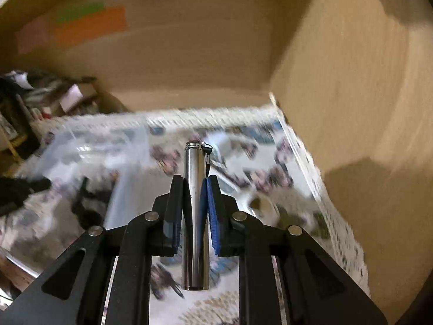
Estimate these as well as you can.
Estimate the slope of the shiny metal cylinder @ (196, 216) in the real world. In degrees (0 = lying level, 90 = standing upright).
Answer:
14°
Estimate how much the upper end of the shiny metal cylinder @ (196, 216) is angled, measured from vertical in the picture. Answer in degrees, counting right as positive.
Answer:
1
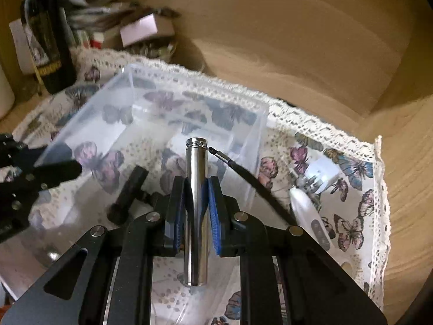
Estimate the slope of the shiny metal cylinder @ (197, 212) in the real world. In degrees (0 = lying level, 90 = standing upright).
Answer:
10°
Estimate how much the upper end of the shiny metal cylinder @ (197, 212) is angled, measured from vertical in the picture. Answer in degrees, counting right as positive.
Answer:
1
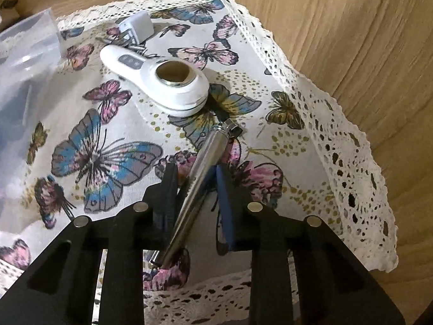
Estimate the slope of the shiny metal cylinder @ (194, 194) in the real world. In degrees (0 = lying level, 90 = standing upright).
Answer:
2°
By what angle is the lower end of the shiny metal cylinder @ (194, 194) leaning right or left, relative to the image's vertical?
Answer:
21° left
